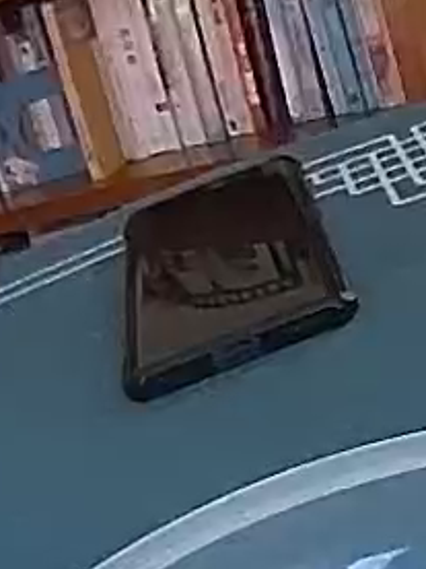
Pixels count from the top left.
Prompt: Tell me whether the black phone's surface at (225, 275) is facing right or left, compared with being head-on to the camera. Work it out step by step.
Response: Normal (right, down, forward): [-0.34, -0.87, -0.37]
Result: Left

